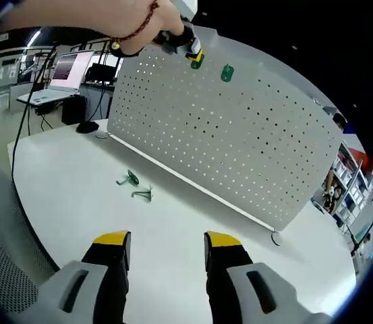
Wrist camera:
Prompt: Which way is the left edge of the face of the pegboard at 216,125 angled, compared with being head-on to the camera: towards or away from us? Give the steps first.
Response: Normal (right, down, forward): (-0.35, 0.30, -0.89)
Result: Away from us

